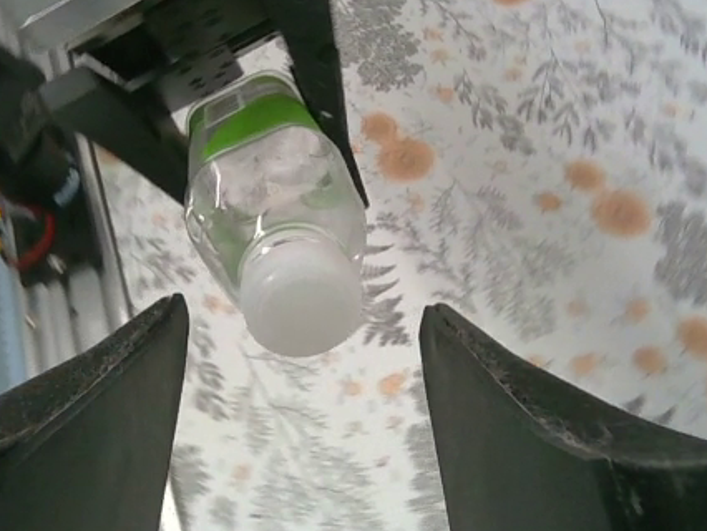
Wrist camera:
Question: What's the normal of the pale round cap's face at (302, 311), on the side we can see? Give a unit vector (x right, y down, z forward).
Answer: x=0.20, y=0.46, z=-0.86

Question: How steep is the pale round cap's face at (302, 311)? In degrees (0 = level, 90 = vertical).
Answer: 57 deg

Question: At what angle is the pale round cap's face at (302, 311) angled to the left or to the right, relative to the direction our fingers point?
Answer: 9 deg right

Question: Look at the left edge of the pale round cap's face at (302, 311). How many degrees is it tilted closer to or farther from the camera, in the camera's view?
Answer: 9 deg closer

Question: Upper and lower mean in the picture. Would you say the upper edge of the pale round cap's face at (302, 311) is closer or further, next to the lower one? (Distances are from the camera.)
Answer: Closer

